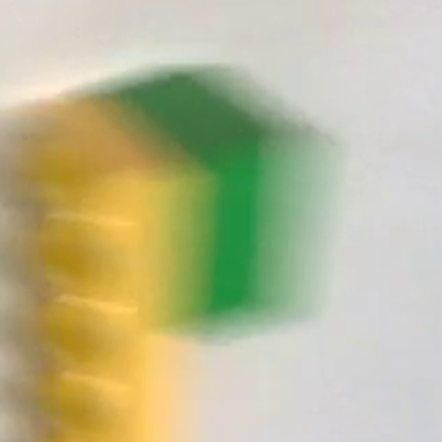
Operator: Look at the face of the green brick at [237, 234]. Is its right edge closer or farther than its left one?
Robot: Farther
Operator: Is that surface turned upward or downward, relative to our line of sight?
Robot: Down
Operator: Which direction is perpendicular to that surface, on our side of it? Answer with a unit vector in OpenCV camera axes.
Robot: (0.47, 0.46, -0.75)
